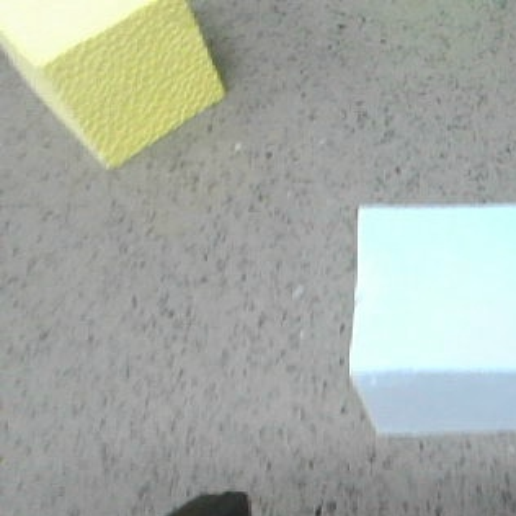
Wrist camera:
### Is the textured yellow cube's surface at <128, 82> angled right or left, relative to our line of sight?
Right

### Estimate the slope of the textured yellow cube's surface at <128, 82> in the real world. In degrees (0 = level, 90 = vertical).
89 degrees

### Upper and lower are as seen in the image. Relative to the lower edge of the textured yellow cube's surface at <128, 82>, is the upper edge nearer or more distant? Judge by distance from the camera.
Nearer

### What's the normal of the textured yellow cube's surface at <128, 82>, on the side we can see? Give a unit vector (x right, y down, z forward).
[0.57, 0.62, -0.54]

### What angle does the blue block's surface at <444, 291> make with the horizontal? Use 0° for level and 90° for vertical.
1 degree

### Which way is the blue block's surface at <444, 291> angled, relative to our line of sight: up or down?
Up

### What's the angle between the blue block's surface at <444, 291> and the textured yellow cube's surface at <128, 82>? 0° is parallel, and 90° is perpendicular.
89 degrees

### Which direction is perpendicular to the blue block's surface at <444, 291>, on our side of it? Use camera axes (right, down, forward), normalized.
[-0.23, -0.52, -0.82]

